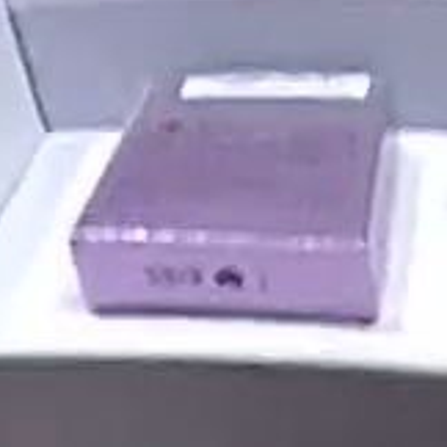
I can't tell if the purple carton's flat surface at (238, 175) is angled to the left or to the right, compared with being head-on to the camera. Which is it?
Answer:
left
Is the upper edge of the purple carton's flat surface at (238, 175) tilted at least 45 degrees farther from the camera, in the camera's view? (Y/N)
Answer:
Y
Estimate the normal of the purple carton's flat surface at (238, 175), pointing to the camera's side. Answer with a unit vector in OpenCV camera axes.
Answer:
x=-0.11, y=-0.91, z=-0.40
